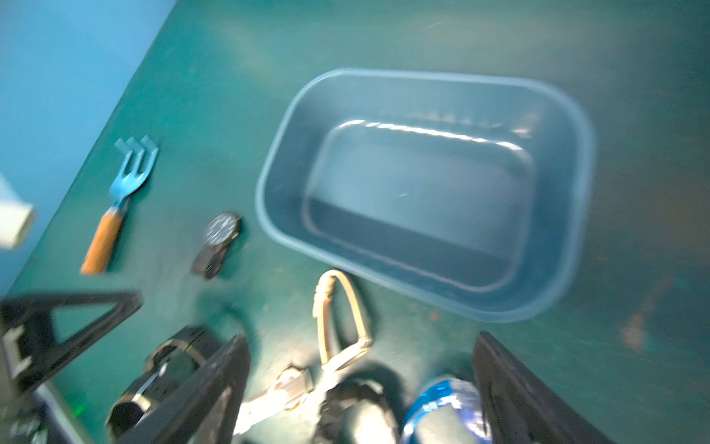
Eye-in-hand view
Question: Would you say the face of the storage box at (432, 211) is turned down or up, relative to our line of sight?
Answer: Up.

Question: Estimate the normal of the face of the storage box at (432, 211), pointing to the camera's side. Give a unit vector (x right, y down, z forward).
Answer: [-0.31, -0.24, -0.92]

